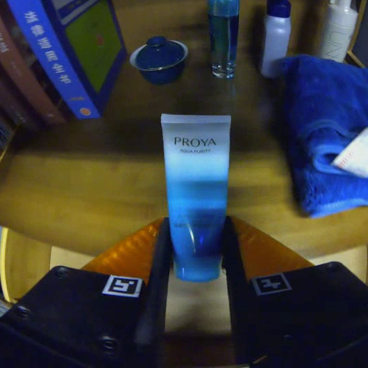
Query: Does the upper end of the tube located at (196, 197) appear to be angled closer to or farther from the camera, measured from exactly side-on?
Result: closer to the camera
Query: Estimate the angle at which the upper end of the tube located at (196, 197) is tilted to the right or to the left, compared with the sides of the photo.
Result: to the left by 2°
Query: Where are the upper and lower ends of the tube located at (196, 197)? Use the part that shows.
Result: (193, 113) and (200, 281)
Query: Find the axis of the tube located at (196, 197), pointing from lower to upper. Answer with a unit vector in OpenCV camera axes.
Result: [-0.04, -0.93, -0.37]
